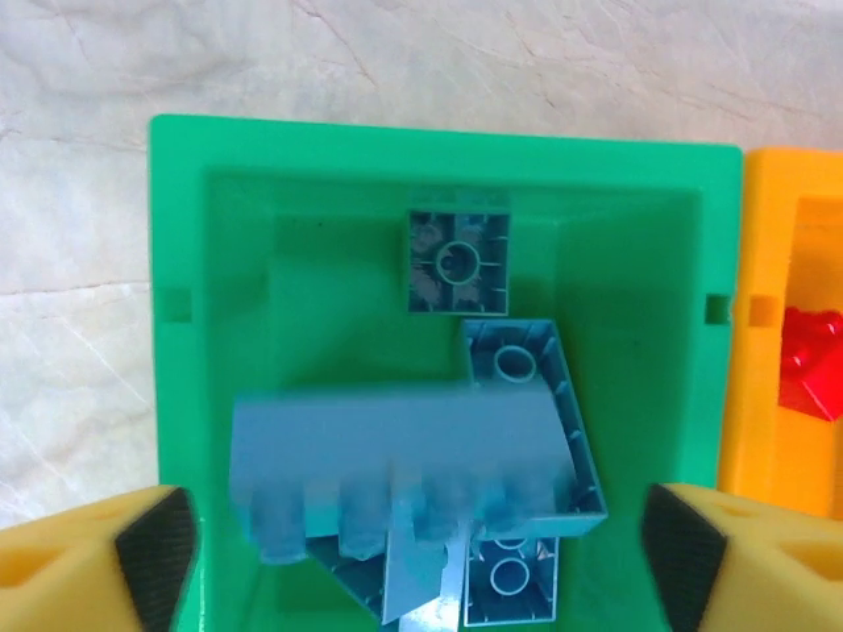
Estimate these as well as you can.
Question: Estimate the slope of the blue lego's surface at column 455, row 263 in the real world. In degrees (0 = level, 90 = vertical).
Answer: 4 degrees

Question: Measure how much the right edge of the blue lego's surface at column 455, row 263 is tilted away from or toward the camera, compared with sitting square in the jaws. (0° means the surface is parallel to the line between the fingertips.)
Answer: away by 3 degrees

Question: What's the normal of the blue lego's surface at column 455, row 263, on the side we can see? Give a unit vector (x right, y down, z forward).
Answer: (0.07, 0.14, -0.99)

